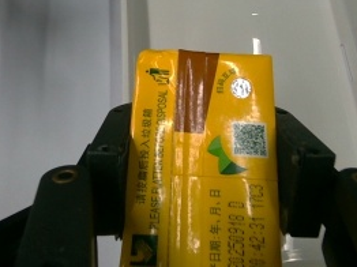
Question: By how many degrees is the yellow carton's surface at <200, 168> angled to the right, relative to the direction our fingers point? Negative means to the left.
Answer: -3

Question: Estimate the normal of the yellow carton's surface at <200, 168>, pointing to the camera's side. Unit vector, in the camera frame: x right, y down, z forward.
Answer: [0.00, -0.19, -0.98]

